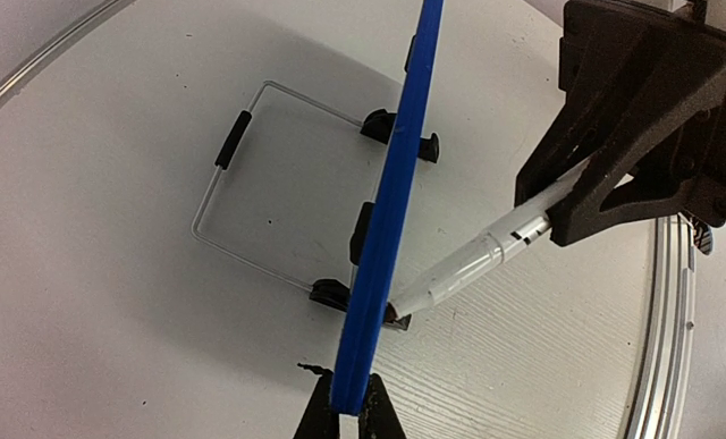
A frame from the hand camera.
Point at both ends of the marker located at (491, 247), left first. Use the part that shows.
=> (386, 319) and (591, 168)
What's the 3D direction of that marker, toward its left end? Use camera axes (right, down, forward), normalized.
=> x=-0.84, y=0.49, z=-0.21
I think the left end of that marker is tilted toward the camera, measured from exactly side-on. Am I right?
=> Yes.
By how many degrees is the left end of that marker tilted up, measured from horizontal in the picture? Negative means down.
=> -36
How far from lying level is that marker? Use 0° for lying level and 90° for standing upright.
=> 13 deg.
